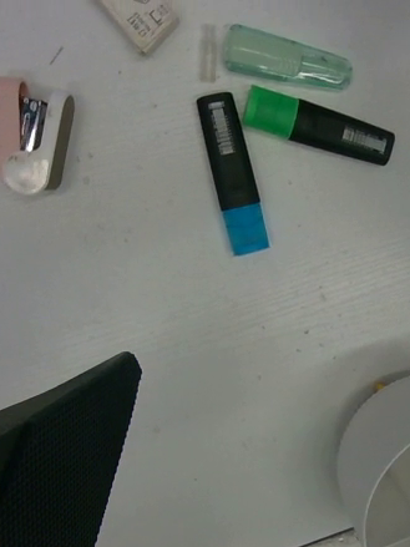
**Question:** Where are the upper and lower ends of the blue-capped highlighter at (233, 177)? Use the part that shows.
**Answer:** (213, 94) and (251, 253)

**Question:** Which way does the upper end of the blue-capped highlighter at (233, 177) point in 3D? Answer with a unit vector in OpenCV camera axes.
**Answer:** [-0.24, -0.96, -0.15]

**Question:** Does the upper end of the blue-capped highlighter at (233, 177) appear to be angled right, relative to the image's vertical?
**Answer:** no

